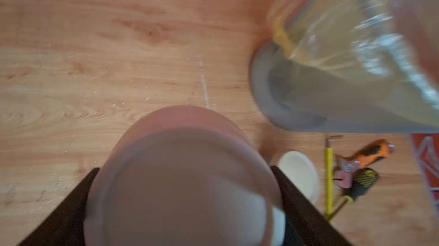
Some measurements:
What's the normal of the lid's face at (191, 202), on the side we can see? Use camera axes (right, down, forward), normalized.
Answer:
x=0.22, y=0.29, z=-0.93
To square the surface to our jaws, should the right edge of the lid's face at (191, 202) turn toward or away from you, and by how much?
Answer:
turn it toward me by 3 deg
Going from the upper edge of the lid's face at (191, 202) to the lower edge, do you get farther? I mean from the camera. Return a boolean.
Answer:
true
